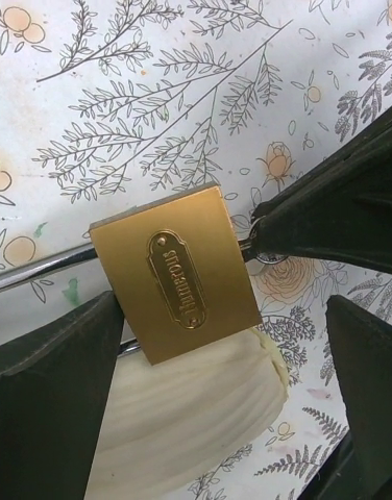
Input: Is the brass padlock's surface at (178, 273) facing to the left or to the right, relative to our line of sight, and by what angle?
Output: to the right by 5°
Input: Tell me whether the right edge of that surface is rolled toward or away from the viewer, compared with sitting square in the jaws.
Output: away from the viewer
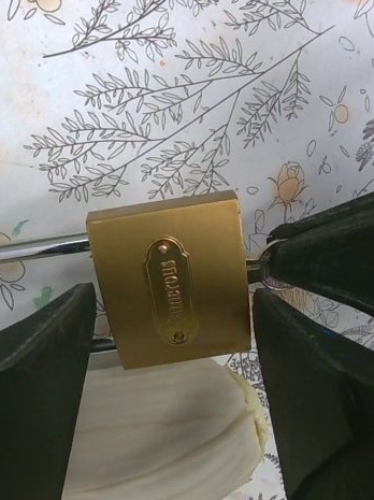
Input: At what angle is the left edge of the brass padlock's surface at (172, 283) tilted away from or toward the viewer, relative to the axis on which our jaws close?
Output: toward the viewer by 5°
